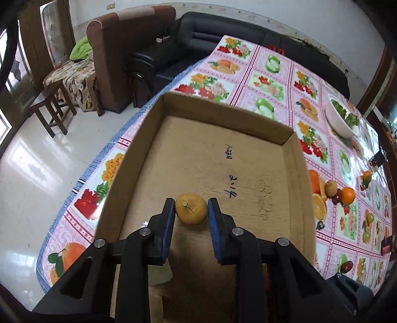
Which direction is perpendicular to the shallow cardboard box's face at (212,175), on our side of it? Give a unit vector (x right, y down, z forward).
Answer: [0.16, -0.51, -0.84]
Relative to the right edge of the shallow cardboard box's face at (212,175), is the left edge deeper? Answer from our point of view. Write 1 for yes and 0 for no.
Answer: 0
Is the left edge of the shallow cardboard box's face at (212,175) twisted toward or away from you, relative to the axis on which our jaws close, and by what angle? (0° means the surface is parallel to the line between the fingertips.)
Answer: Toward by 6°.
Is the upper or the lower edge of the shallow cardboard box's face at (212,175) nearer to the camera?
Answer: Lower.
